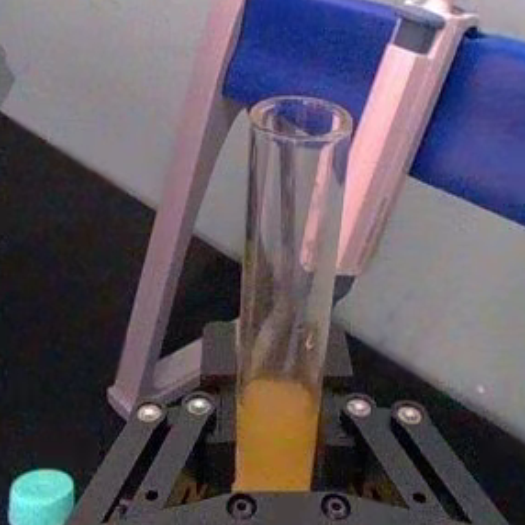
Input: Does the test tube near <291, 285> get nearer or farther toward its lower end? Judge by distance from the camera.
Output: Farther.
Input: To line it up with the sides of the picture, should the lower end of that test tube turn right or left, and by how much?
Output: Turn it 7 degrees right.
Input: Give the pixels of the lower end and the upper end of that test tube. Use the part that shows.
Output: <265, 494> and <313, 98>
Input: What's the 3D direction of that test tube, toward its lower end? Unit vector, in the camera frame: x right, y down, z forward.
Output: (-0.09, 0.82, 0.56)
